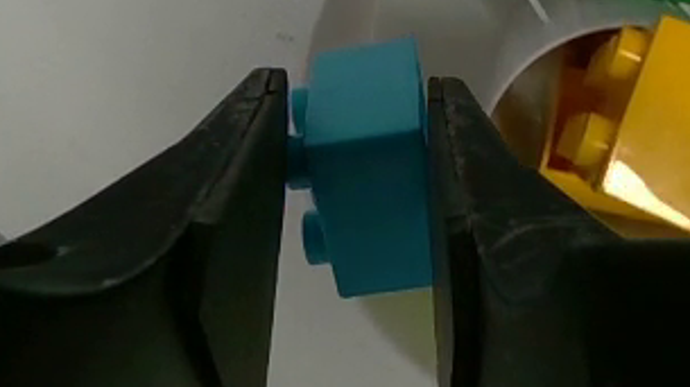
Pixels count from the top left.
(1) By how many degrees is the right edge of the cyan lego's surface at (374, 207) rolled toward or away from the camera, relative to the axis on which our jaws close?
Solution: 3° away.
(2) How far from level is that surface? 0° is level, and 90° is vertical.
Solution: 21°.
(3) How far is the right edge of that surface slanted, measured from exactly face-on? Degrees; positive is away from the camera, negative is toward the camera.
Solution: 2
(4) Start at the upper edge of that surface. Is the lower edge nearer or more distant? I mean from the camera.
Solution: More distant.
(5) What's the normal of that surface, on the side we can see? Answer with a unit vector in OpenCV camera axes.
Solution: x=0.00, y=0.60, z=-0.80
